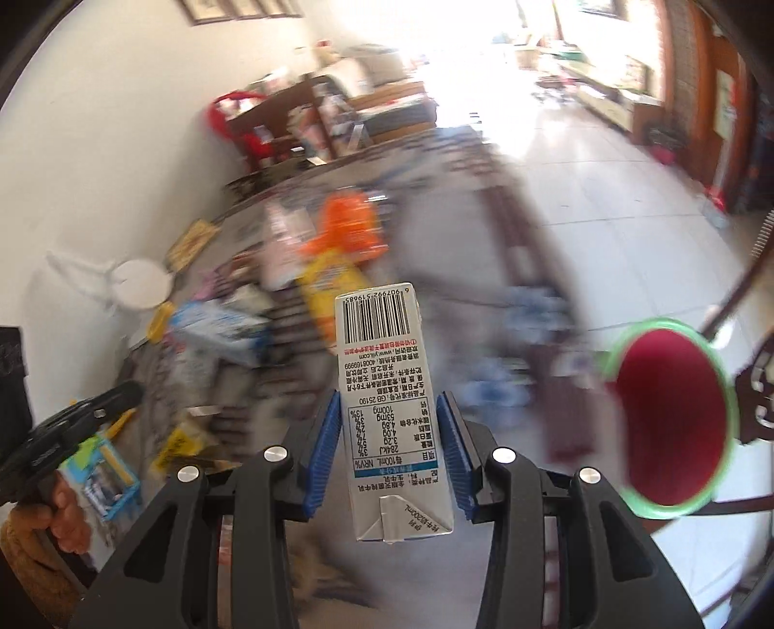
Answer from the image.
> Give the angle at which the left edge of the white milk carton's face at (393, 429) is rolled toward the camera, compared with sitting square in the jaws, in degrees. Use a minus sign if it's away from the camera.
-5
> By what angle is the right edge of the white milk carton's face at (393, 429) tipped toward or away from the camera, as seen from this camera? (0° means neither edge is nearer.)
toward by 4 degrees
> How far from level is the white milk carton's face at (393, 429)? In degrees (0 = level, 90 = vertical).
18 degrees
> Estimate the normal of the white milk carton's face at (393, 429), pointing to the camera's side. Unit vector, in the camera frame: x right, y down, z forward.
(-0.09, -0.39, -0.92)
